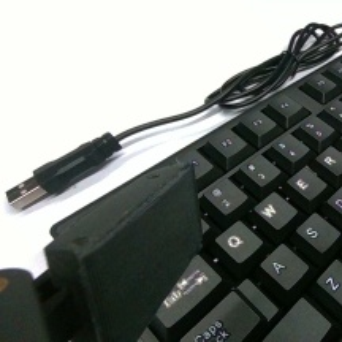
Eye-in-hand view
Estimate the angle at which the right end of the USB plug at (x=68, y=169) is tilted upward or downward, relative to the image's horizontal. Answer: 31 deg up
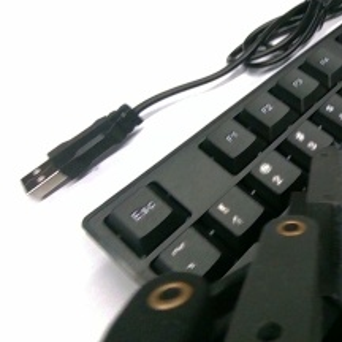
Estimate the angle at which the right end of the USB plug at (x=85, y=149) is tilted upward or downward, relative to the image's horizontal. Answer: 38 deg up
